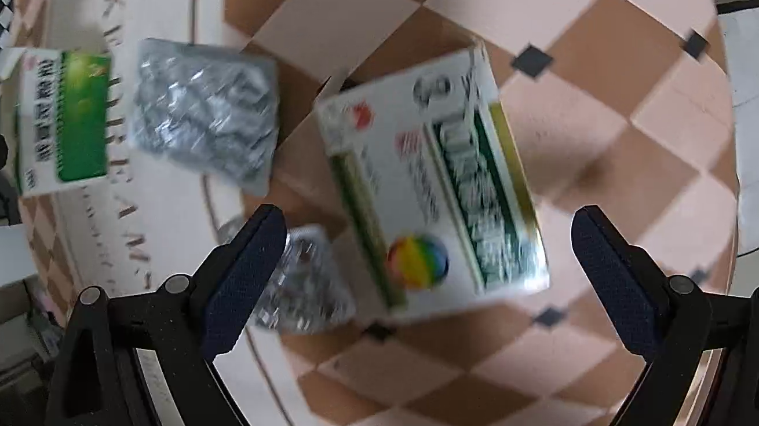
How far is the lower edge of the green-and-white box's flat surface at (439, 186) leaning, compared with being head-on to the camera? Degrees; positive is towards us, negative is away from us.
-13
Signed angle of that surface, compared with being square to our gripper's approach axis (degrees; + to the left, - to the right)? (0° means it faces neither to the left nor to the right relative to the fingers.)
6
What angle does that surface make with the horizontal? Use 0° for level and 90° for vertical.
2 degrees
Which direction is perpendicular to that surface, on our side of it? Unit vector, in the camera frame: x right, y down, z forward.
(-0.24, 0.30, -0.93)
